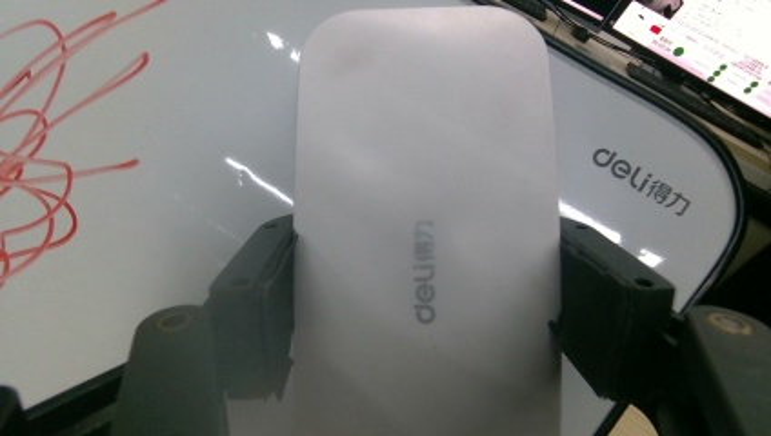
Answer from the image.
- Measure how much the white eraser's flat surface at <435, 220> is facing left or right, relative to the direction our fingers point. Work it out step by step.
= Normal (right, down, forward): x=-0.05, y=-0.11, z=-0.99
Fingers: x=-0.01, y=-0.31, z=0.95
Result: left by 4 degrees
